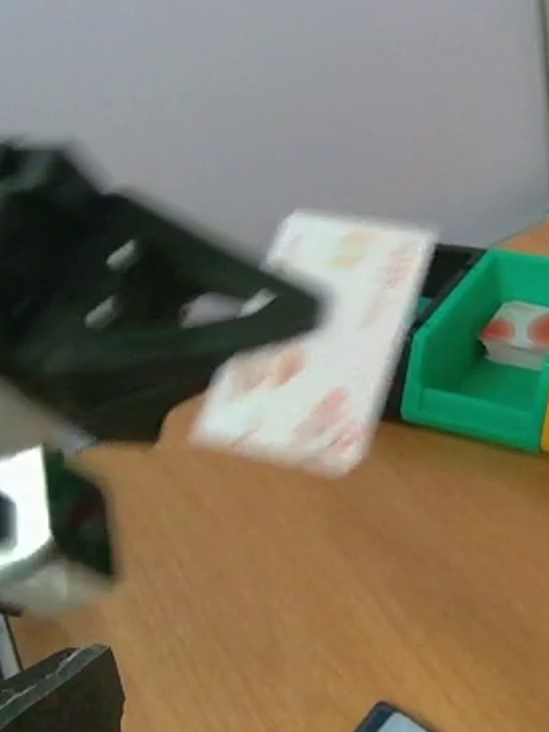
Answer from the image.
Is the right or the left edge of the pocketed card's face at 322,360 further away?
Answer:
left
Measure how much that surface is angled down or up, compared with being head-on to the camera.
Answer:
up by 29°
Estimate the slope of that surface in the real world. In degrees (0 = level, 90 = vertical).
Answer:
25°
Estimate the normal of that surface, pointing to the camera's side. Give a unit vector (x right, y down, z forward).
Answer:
[-0.34, -0.45, -0.82]
